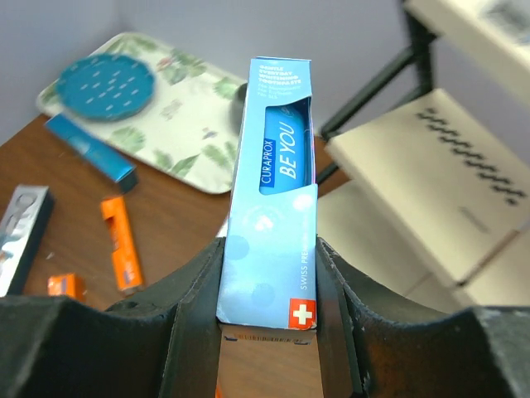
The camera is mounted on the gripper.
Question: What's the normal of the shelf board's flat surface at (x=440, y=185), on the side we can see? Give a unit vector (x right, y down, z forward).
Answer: (0.16, -0.51, -0.85)

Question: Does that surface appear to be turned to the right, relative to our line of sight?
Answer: Yes

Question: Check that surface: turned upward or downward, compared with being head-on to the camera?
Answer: Up

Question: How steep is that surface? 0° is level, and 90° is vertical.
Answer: 2°

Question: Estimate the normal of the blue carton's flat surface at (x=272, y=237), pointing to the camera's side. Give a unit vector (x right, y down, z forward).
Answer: (0.02, -0.56, -0.83)

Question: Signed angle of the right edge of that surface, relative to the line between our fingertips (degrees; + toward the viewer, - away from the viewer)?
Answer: -2

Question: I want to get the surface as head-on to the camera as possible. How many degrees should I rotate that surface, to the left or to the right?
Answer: Turn it 2° left

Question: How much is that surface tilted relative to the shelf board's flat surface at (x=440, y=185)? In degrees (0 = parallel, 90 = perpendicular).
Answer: 9°

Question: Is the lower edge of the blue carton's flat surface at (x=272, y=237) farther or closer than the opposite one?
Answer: Closer

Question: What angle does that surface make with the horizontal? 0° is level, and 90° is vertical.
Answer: 9°

